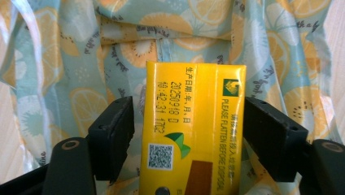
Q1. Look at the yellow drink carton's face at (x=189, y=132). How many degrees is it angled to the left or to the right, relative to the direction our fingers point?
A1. 1° to the left.

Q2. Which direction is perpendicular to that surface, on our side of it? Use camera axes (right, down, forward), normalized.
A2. (-0.01, 0.00, -1.00)

